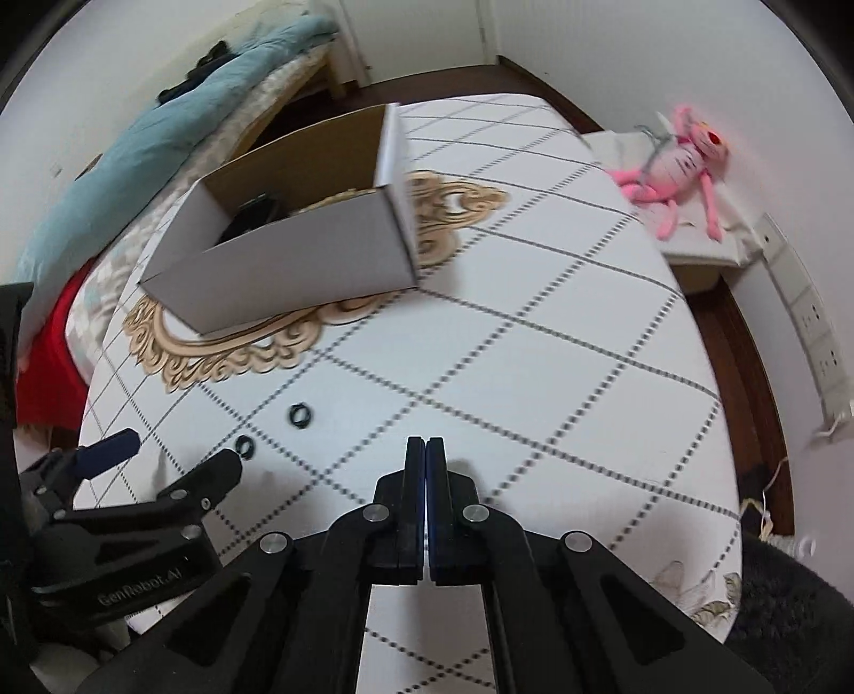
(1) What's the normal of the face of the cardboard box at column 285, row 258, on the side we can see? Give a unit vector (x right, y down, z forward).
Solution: (0.06, 0.88, -0.47)
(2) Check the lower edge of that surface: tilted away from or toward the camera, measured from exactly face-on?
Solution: away from the camera
